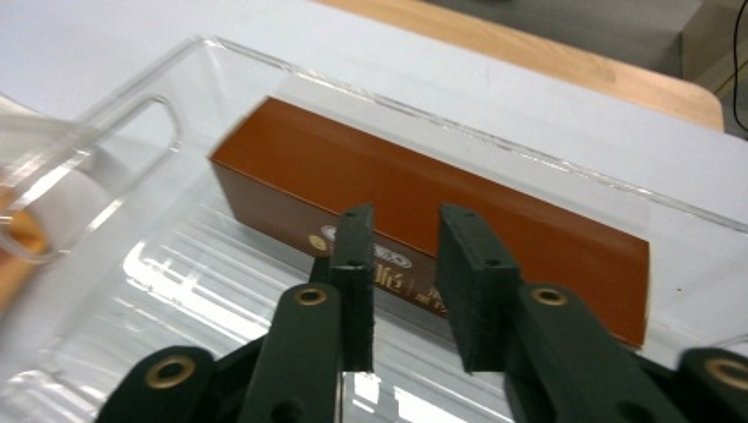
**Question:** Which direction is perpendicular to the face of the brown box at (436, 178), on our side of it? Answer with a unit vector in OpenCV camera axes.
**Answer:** [0.04, -0.56, -0.83]

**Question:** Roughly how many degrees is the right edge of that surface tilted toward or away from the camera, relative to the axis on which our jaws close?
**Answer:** 2 degrees away

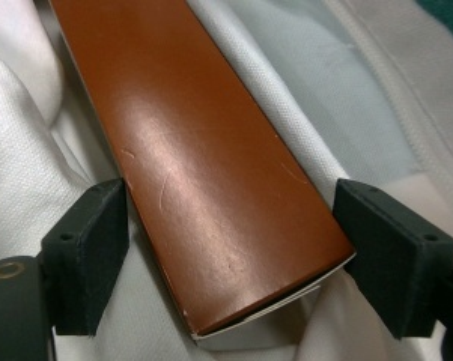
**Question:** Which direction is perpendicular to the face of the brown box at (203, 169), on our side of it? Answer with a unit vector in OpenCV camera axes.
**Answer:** [0.10, -0.40, -0.91]

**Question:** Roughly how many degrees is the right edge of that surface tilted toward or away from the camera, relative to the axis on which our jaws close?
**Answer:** 1 degree away

